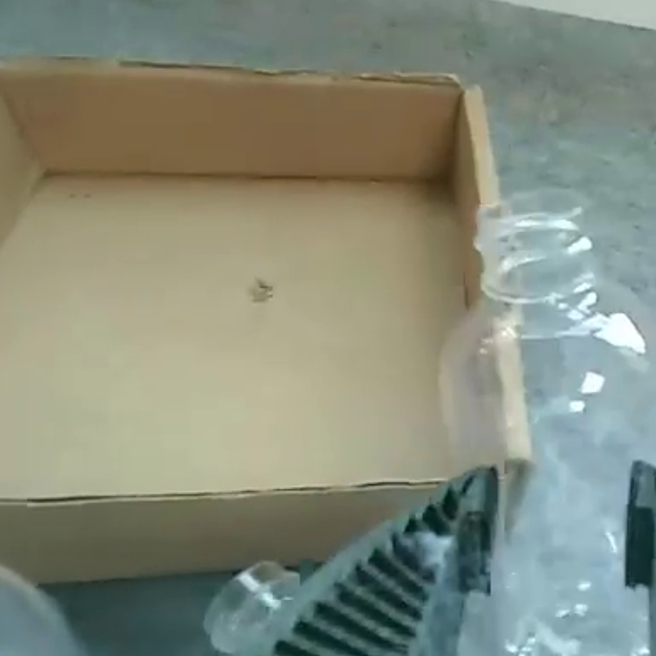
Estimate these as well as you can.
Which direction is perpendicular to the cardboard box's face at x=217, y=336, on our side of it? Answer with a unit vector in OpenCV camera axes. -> [-0.08, -0.66, -0.75]
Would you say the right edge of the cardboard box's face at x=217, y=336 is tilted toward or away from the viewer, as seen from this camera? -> Toward.
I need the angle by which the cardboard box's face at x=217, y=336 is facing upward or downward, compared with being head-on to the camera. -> Up by 41°.
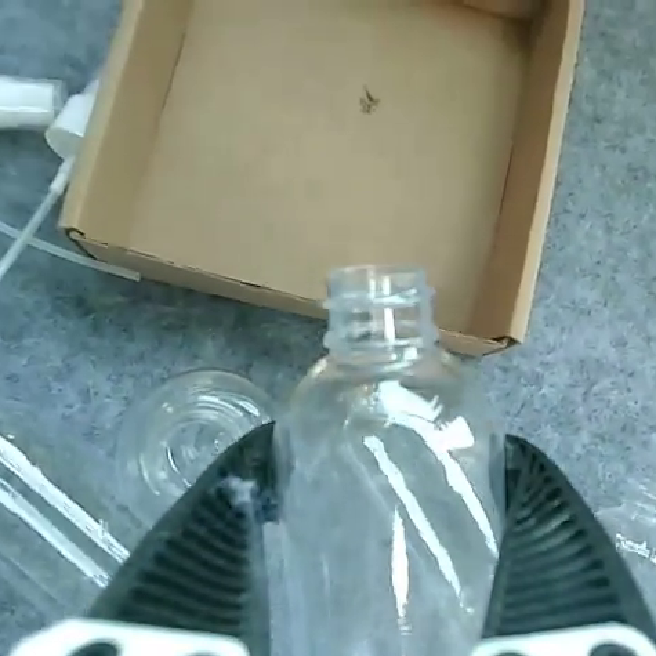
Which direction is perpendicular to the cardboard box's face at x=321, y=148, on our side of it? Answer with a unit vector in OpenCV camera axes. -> [0.04, -0.17, -0.98]
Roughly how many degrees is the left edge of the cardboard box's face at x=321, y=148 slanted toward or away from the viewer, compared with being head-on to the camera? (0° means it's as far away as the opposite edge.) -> Toward by 2°.
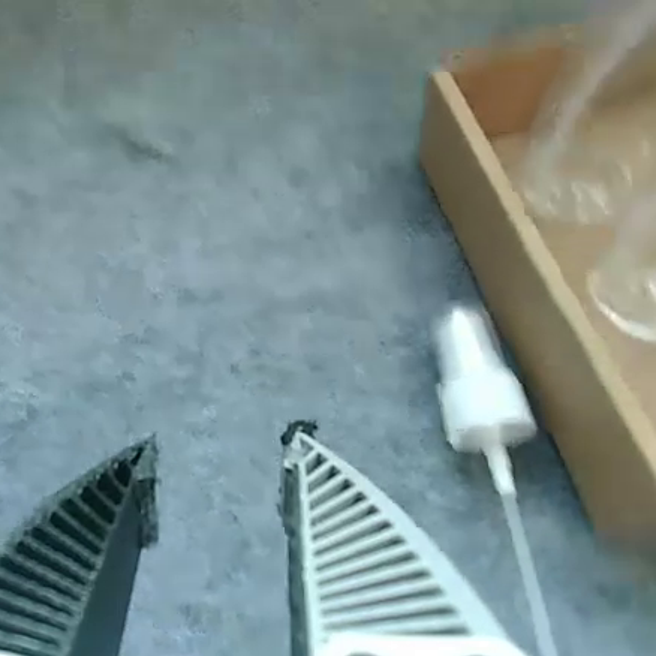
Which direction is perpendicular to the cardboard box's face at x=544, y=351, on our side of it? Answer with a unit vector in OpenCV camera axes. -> [-0.95, 0.24, -0.18]
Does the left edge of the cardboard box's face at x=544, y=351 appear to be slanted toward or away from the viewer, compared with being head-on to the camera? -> Away.
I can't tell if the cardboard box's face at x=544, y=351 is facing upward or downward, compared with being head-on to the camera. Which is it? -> Down.
